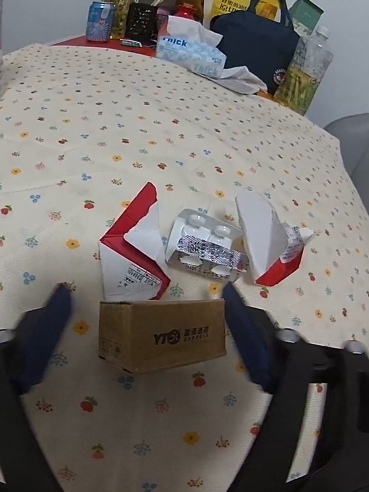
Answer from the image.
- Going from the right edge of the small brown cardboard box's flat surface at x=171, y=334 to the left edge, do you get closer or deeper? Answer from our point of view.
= Closer
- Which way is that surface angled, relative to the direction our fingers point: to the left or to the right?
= To the right
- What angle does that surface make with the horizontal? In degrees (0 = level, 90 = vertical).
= 26 degrees
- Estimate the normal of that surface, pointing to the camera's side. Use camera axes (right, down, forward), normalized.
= (0.60, -0.19, -0.77)
